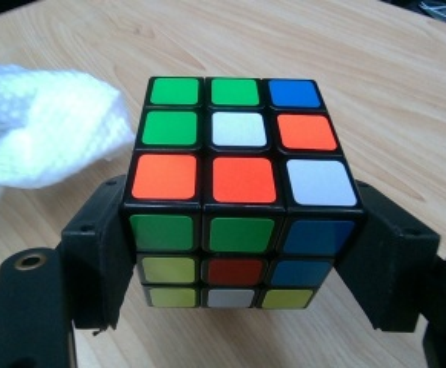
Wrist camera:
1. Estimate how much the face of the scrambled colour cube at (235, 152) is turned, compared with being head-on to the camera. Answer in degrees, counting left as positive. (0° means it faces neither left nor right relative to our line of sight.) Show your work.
Normal (right, down, forward): x=0.06, y=-0.63, z=-0.77
Result: -7
